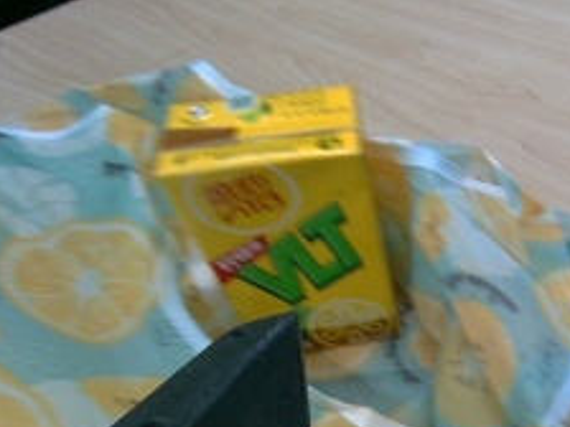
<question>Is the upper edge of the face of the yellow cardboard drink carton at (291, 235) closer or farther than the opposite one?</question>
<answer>closer</answer>
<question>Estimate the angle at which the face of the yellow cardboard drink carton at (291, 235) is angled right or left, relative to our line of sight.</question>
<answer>left by 6°</answer>
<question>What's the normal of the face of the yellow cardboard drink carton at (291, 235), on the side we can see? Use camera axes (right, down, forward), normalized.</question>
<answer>[-0.09, 0.61, -0.79]</answer>
